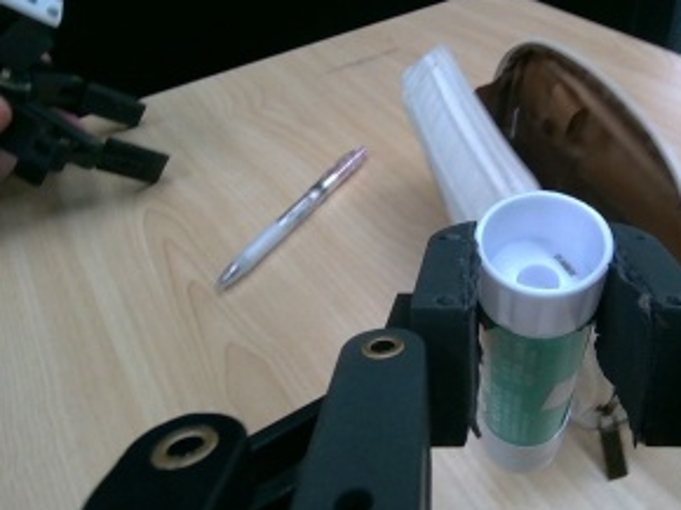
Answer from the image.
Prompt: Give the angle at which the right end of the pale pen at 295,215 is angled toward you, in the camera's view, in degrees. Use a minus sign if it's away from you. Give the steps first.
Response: Ends: right 365,149; left 220,286
Axis, left to right (right, down, forward): [0.57, -0.66, 0.49]
Result: -30

